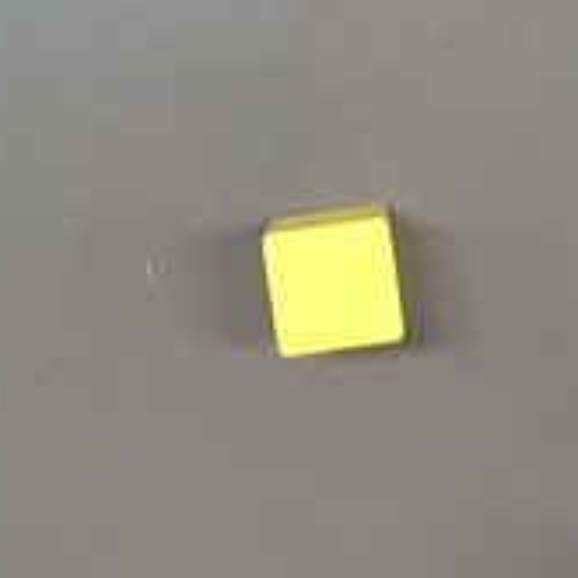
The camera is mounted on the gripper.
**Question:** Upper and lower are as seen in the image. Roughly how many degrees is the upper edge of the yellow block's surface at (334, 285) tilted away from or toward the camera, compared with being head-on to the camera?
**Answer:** Toward by 8°

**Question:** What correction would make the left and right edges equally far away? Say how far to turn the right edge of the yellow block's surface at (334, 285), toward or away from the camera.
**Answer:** Turn it away from the camera by 3°

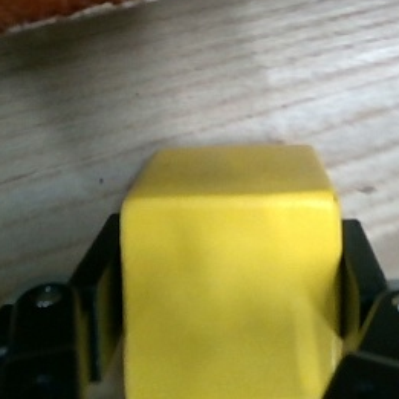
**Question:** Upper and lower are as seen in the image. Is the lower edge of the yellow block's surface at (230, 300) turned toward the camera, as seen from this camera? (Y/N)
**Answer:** N

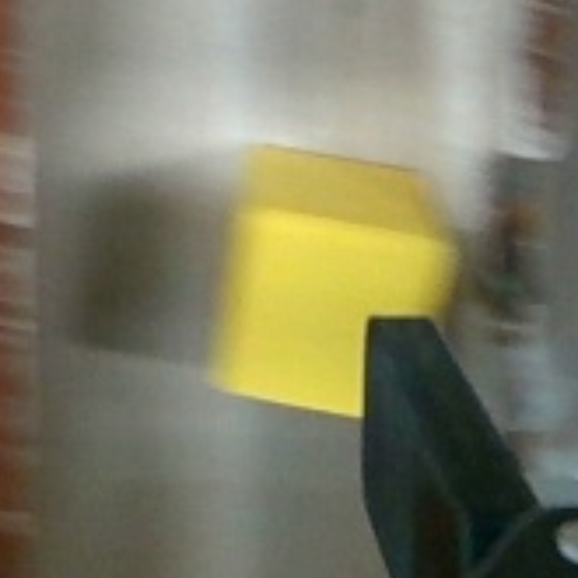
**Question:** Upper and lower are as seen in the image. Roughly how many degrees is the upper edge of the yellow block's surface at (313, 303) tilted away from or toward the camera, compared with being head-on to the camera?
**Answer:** Toward by 21°

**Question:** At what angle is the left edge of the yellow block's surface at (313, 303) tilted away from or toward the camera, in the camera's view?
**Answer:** Away by 1°

